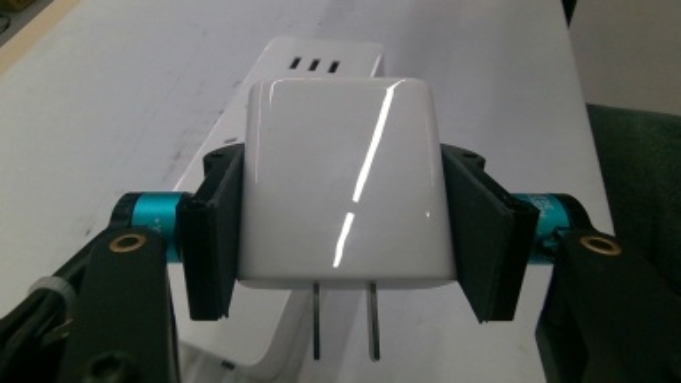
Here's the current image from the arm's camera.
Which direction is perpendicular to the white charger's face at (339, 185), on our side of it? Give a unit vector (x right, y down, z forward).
[-0.02, -0.23, -0.97]

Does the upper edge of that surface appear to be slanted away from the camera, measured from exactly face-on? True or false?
True

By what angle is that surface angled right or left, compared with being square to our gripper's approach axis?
Left by 7 degrees

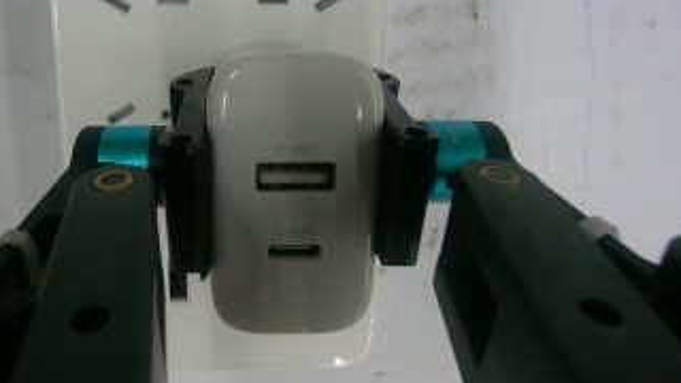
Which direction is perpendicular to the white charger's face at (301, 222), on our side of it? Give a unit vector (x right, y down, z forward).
[0.19, 0.33, -0.92]

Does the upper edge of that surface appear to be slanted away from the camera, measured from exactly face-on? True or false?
False

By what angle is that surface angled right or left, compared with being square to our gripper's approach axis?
Left by 1 degree

